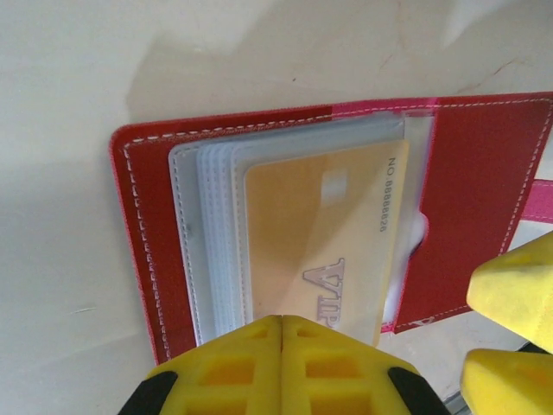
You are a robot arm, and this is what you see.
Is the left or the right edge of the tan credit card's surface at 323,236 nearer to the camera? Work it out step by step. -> Normal (right, down, forward): (0.46, 0.38, -0.80)
Result: Left.
